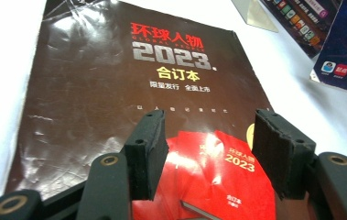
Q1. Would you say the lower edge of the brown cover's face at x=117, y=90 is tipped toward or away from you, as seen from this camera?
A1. toward me

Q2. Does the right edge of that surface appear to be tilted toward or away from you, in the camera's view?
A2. away from me

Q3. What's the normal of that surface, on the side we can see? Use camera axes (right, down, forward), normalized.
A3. [0.35, -0.52, -0.78]

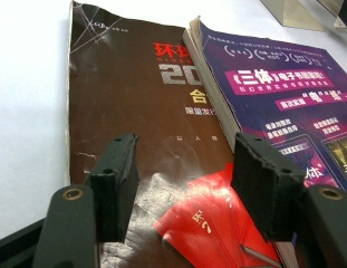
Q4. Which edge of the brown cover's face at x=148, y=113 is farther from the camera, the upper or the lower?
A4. the upper edge

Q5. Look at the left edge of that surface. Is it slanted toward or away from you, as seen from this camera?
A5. toward me

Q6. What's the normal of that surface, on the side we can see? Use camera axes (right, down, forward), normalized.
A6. [0.29, -0.55, -0.78]

